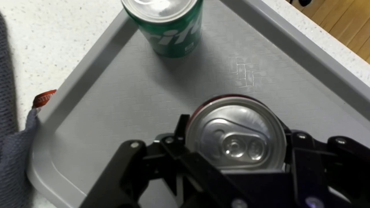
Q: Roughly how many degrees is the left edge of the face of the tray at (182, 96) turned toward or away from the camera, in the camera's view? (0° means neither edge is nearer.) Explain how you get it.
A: Normal (right, down, forward): x=-0.01, y=0.02, z=-1.00
Result: Away from the camera by 1 deg
